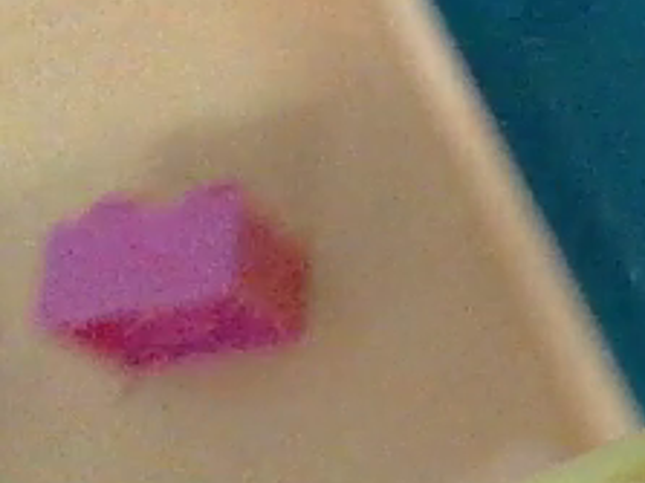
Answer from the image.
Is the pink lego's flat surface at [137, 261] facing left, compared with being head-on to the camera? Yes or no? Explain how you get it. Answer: Normal (right, down, forward): (-0.33, -0.38, -0.86)
Result: Yes.
